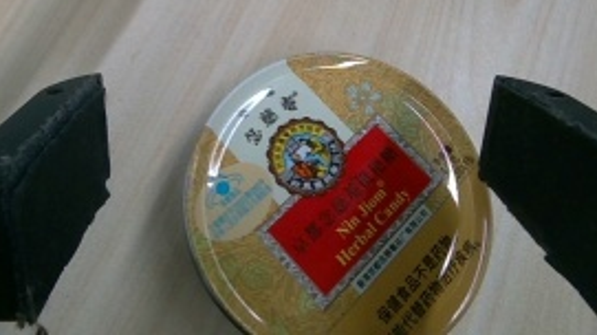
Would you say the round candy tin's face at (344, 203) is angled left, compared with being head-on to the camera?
No
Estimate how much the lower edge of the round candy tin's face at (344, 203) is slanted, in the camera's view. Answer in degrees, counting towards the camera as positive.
7
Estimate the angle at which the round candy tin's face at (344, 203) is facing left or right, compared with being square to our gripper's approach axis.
Right by 6 degrees
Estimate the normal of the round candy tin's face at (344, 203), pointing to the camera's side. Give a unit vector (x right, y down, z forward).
[0.16, -0.18, -0.97]
